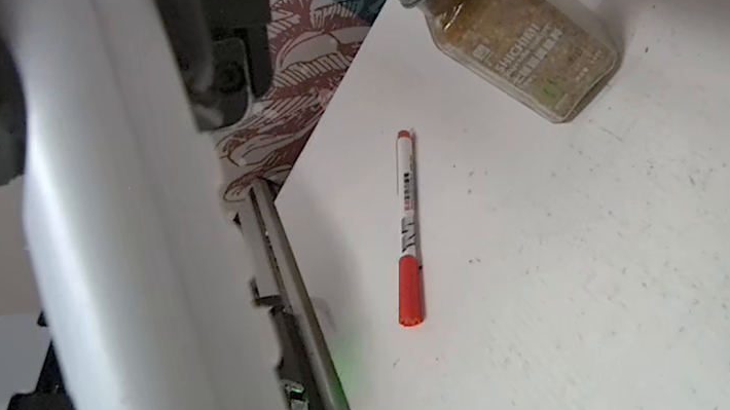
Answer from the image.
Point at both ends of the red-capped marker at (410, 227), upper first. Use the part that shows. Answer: (406, 130) and (413, 327)
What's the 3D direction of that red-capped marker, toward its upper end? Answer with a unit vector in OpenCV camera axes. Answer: (0.01, -0.76, 0.65)
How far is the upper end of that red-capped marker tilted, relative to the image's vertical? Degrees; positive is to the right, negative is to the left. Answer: -2
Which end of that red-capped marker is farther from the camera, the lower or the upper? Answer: The upper end.
